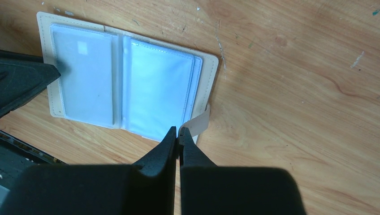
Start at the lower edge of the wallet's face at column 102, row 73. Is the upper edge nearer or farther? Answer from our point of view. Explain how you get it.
Normal (right, down, forward): x=-0.16, y=0.43, z=-0.89
Result: nearer

